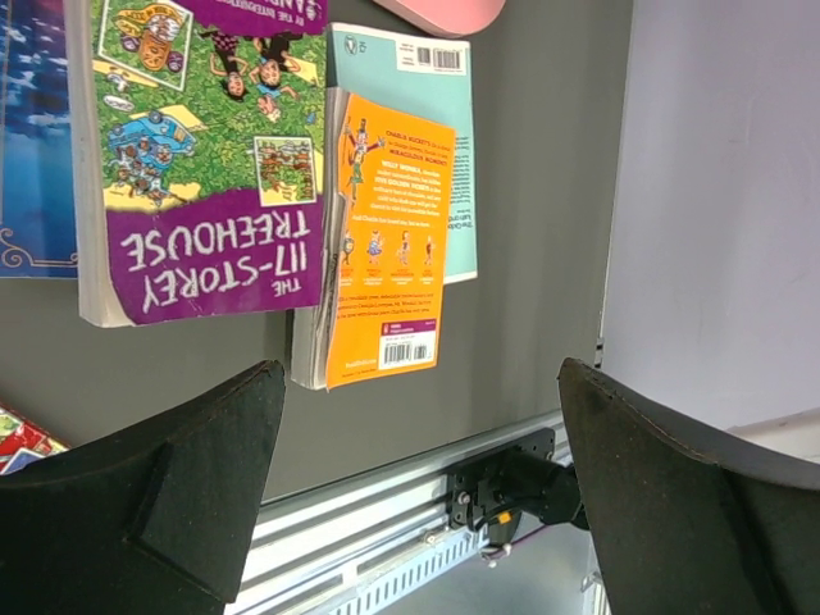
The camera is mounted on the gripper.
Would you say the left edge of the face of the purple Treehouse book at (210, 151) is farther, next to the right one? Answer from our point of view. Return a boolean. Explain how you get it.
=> Normal (right, down, forward): x=0.76, y=0.13, z=-0.64
Result: False
